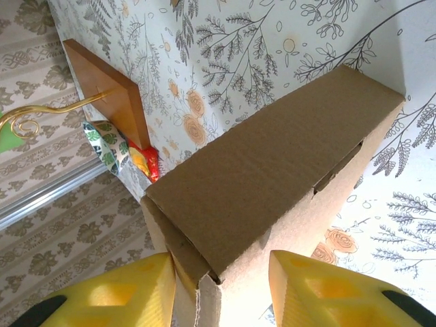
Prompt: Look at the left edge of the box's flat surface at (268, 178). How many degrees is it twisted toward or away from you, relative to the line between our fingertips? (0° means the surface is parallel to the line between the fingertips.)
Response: toward me by 4°

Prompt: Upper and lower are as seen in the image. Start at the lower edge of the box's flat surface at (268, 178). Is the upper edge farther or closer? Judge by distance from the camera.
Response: farther

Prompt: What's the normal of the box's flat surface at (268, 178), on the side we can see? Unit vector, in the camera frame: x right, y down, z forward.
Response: (0.05, -0.64, -0.77)

